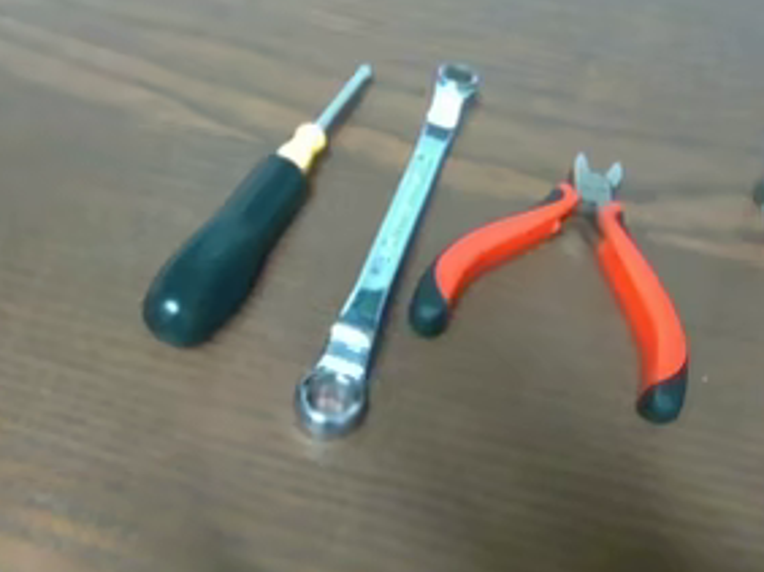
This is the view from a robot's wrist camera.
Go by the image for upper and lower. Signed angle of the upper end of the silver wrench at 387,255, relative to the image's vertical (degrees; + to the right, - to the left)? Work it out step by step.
Ends: upper 464,65; lower 313,435
Result: 22
